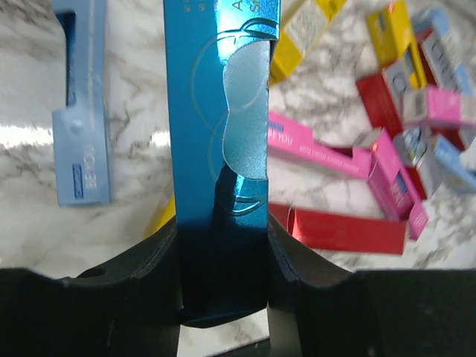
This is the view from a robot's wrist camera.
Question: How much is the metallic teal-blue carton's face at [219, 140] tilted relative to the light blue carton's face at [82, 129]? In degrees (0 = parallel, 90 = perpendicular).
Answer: 15 degrees

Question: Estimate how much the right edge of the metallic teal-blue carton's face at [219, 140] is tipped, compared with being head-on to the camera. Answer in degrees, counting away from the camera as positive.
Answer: 6

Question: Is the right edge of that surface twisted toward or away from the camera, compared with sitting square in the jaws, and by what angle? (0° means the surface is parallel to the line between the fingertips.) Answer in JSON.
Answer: {"direction": "away", "degrees": 10}

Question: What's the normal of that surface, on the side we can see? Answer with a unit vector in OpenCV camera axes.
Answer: [0.17, 0.16, -0.97]

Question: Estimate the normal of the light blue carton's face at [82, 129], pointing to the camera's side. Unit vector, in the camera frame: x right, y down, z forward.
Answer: [0.39, 0.03, -0.92]

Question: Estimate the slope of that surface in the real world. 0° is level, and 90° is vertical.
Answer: 6 degrees

